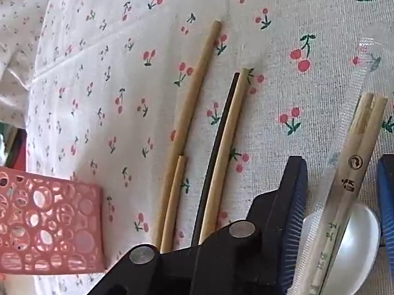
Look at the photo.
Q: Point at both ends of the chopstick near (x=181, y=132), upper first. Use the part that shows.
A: (x=218, y=21) and (x=155, y=245)
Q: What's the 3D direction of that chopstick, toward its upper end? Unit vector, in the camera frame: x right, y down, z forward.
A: [0.28, -0.96, -0.07]
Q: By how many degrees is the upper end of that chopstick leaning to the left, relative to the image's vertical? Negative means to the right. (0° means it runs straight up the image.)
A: -16
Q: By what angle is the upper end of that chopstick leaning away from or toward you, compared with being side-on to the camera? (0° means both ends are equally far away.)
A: 3 degrees toward
